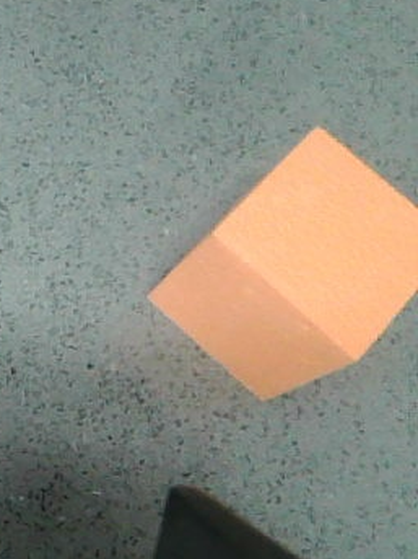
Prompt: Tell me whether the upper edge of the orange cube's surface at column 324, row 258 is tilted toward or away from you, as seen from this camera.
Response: away

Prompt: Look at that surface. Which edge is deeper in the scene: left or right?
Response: the right edge

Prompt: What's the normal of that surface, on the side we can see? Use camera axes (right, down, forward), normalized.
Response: x=0.40, y=-0.34, z=-0.85

